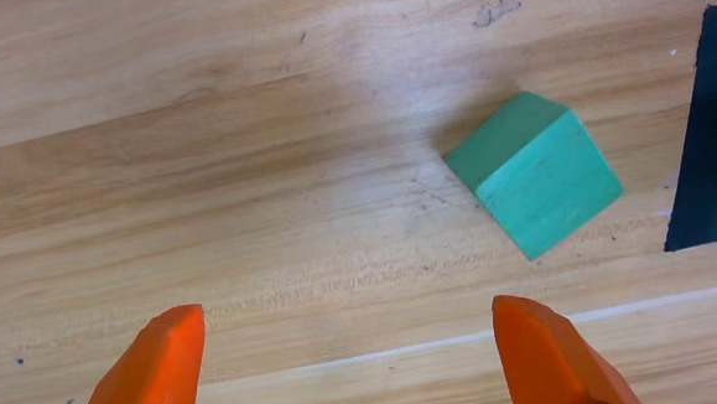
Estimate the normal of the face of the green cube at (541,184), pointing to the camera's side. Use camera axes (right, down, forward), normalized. x=0.09, y=0.35, z=-0.93
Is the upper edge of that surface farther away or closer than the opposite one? closer
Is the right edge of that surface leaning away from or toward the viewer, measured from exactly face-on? away
